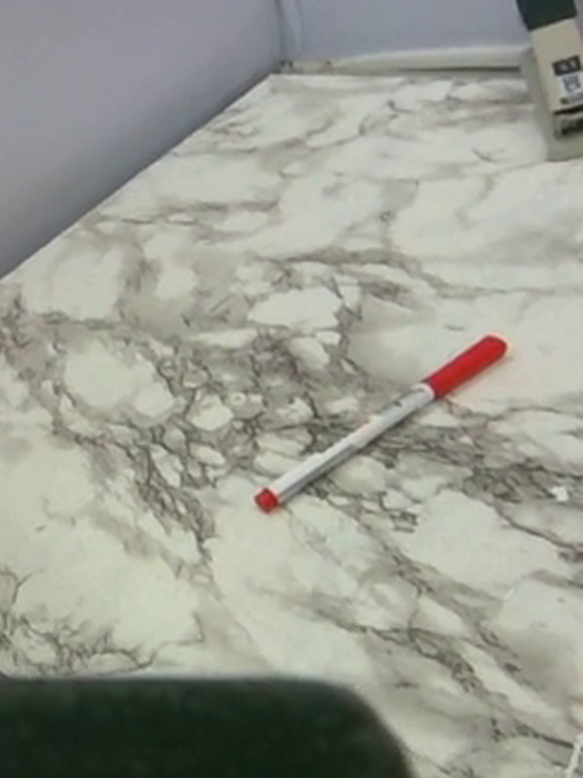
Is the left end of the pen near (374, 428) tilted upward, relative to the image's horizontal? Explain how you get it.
Ends: left (258, 506); right (503, 341)
Result: No
